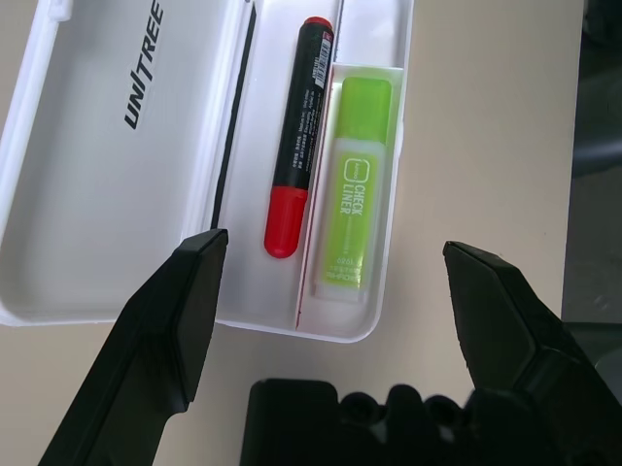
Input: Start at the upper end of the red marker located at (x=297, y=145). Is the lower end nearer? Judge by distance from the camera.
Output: yes
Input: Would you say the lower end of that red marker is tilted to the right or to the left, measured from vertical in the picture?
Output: left
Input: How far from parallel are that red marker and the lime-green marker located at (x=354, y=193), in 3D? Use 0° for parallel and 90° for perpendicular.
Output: 0 degrees
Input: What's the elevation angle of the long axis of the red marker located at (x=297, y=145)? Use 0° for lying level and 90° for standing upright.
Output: 0 degrees
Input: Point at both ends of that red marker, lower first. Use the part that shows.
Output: (x=278, y=258) and (x=318, y=17)
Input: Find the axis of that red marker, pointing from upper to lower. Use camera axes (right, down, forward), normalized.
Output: x=-0.15, y=0.98, z=-0.15
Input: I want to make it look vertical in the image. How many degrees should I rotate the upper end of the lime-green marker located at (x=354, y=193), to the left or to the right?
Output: turn it left by 8 degrees
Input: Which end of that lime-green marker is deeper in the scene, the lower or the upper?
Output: upper
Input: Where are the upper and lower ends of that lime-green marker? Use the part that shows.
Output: (x=370, y=78) and (x=339, y=300)
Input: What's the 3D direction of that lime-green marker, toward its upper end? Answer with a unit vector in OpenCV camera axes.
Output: x=0.15, y=-0.98, z=0.16
